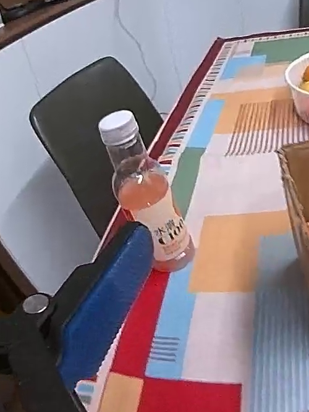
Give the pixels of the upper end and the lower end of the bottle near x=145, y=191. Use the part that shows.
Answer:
x=112, y=112 and x=184, y=266
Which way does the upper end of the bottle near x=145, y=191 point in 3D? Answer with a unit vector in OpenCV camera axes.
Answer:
(-0.38, -0.80, -0.47)
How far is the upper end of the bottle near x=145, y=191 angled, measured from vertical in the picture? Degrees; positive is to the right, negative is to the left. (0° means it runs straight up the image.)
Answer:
-25
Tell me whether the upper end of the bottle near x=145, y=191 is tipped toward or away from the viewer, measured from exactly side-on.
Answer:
Toward the viewer
